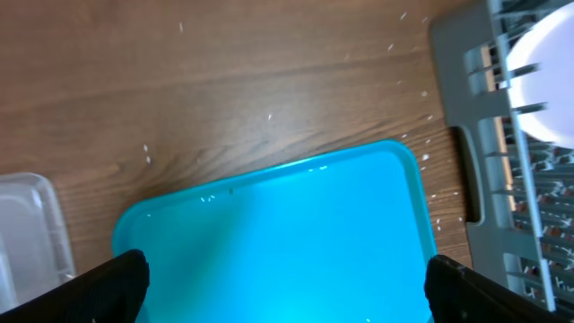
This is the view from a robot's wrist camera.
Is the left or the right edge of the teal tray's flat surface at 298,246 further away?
Right
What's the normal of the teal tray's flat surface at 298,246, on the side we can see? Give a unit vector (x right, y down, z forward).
x=0.22, y=-0.02, z=-0.97
